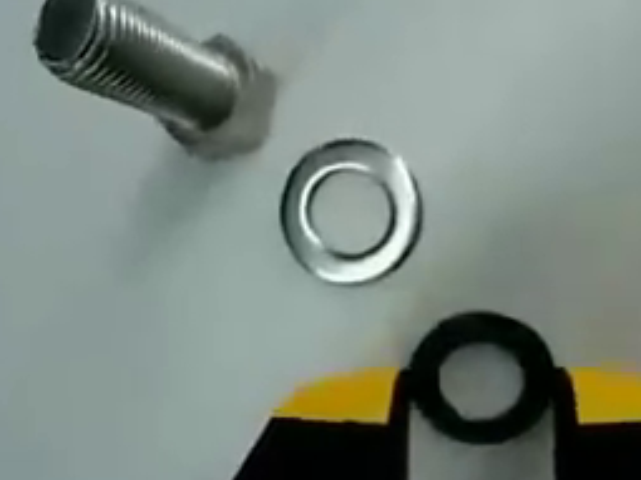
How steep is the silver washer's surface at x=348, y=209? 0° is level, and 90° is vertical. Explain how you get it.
Normal (right, down, forward): x=-0.30, y=0.02, z=-0.95
Up: x=-0.31, y=0.03, z=-0.95
Result: 1°
